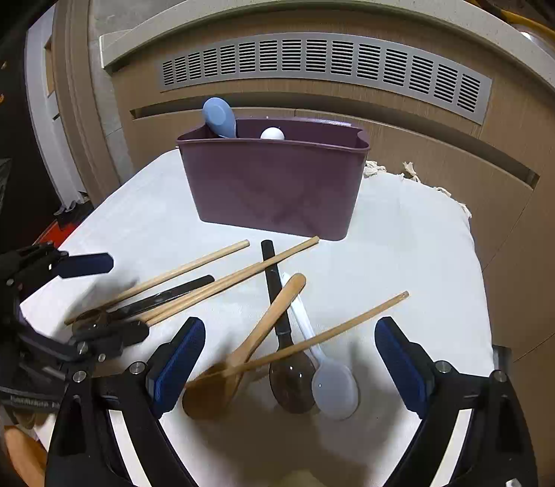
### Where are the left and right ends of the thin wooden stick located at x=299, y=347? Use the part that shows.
x=184, y=384 and x=408, y=293

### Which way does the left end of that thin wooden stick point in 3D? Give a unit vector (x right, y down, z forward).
x=-0.93, y=0.25, z=-0.28

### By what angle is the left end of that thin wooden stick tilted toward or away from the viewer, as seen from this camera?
Toward by 17°.

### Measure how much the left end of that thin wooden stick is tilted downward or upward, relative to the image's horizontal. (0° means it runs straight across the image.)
Down by 22°.

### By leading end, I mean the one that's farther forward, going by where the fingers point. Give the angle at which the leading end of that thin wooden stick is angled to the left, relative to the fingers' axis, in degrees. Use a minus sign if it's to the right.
-67

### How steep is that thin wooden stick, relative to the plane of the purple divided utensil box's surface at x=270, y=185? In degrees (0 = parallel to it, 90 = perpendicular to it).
37°.

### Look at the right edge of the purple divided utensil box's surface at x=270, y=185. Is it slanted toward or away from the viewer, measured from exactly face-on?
Toward.

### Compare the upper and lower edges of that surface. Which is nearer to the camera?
Upper.

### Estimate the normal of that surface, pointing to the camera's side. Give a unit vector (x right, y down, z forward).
x=-0.25, y=0.69, z=-0.68

